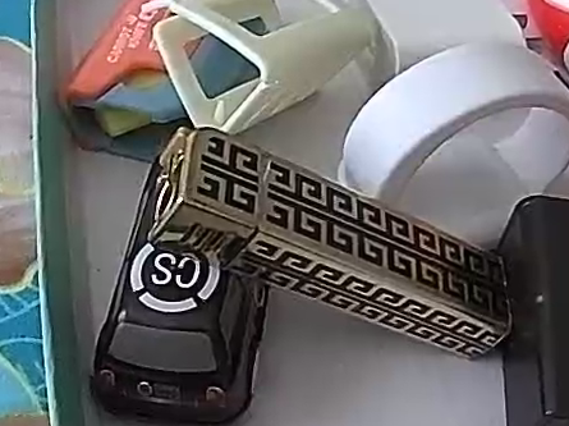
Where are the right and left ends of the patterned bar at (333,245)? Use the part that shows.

(508,330) and (157,163)

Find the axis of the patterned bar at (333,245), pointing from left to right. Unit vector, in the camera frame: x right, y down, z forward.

[0.85, 0.40, 0.35]

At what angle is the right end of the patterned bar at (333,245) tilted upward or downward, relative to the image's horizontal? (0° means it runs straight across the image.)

25 degrees down

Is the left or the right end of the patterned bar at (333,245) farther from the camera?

Right

